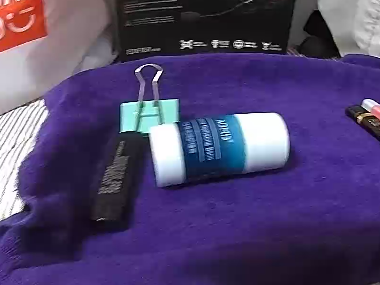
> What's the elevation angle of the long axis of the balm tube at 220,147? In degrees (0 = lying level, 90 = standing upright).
1 degree
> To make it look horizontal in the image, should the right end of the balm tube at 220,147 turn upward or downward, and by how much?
turn it down by 9 degrees
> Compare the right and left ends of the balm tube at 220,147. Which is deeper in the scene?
right
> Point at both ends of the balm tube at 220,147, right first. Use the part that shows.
289,138 and 152,160
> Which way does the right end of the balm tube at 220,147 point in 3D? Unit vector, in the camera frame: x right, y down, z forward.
[0.97, -0.17, 0.15]
